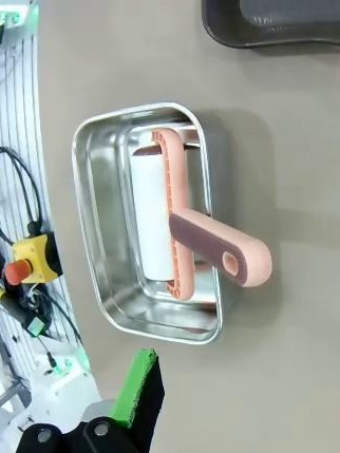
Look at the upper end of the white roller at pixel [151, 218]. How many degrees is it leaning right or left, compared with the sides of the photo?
5° left
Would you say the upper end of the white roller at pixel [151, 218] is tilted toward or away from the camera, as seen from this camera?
Toward the camera
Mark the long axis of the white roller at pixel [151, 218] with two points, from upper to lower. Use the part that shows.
[147, 154] and [158, 281]
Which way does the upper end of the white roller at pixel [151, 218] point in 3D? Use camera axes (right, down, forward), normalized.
[-0.08, -0.96, -0.27]
